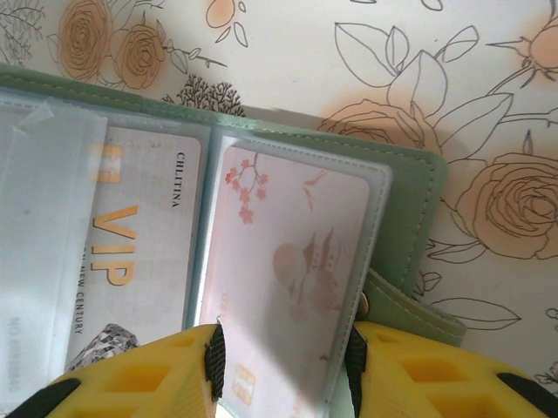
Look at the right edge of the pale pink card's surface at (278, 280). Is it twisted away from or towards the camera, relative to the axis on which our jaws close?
towards
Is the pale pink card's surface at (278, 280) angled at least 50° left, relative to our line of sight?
no
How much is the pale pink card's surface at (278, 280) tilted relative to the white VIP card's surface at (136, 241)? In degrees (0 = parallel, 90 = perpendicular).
74°
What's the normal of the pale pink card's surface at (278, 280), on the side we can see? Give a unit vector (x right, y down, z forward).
x=-0.59, y=0.06, z=-0.80
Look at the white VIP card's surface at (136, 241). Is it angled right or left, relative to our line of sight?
right
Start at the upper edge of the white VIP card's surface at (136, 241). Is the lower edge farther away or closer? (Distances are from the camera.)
farther away
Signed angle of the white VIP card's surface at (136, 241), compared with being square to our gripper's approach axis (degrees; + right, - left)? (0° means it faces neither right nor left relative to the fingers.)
37
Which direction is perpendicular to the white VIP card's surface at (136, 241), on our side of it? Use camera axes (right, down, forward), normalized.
x=0.60, y=0.25, z=-0.76
